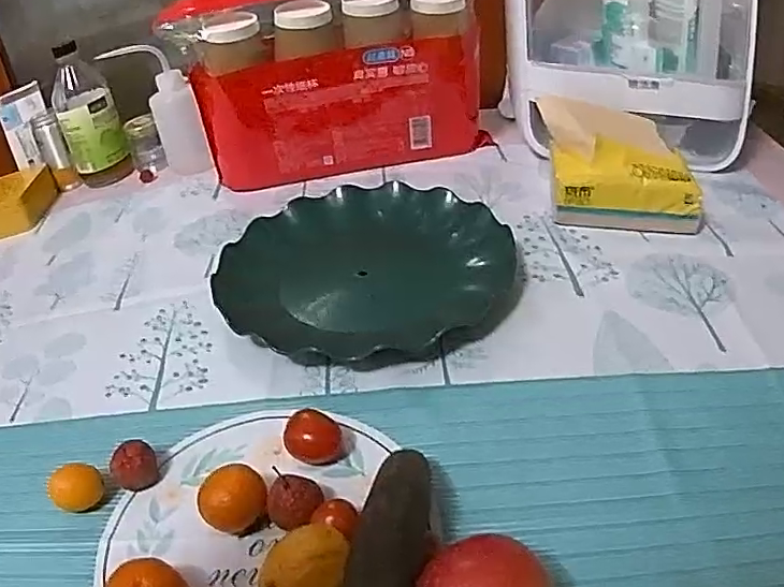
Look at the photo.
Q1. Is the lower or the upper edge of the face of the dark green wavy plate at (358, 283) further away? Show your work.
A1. Normal (right, down, forward): [-0.09, -0.79, -0.60]
Result: upper

